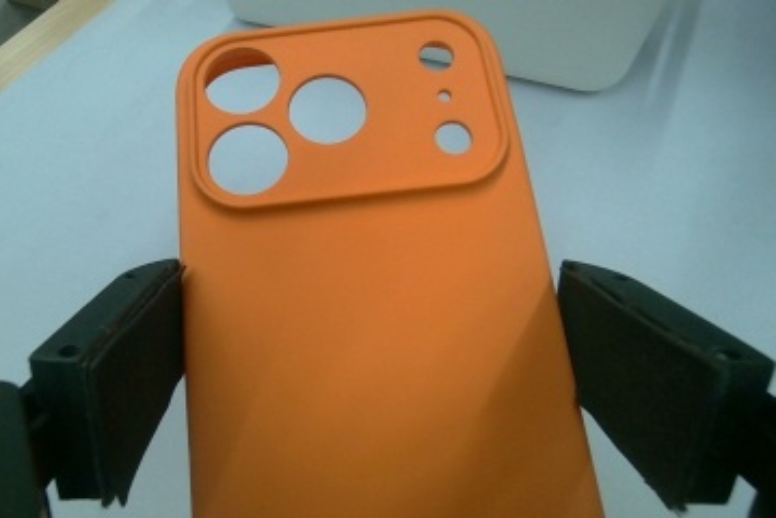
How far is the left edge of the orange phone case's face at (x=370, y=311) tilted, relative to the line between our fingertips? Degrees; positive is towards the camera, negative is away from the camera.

-2

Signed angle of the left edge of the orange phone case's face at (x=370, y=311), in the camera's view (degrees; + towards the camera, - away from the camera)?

4

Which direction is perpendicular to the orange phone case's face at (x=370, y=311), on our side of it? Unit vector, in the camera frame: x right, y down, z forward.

x=0.11, y=-0.21, z=-0.97

